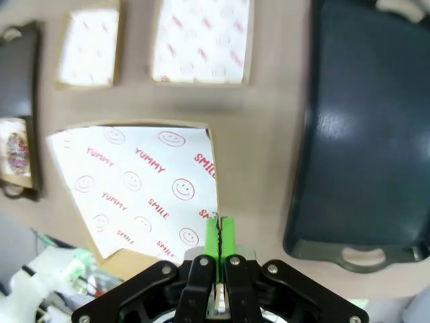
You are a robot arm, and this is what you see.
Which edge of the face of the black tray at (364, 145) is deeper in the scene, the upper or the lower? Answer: Lower.
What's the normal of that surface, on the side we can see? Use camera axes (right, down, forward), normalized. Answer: x=-0.19, y=0.24, z=-0.95
